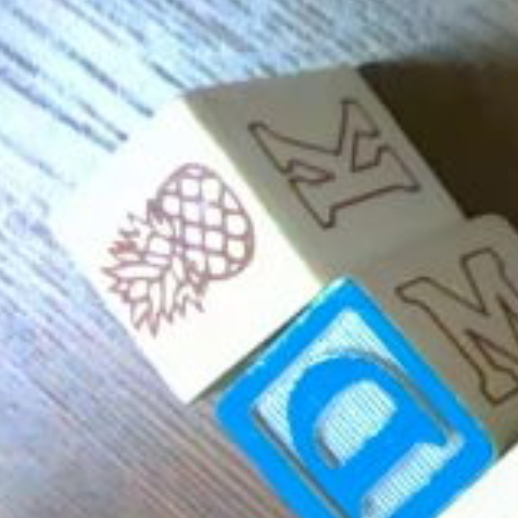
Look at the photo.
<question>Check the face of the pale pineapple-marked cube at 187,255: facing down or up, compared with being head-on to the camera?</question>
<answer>down</answer>
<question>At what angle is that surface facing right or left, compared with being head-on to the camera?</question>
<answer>44° left</answer>
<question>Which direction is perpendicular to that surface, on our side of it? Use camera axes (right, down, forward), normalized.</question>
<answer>(-0.65, 0.22, -0.73)</answer>
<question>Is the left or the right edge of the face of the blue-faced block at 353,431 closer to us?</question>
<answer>right</answer>
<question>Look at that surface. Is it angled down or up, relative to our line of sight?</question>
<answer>down</answer>
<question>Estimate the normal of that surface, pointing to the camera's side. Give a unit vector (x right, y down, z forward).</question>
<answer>(-0.66, 0.23, -0.72)</answer>
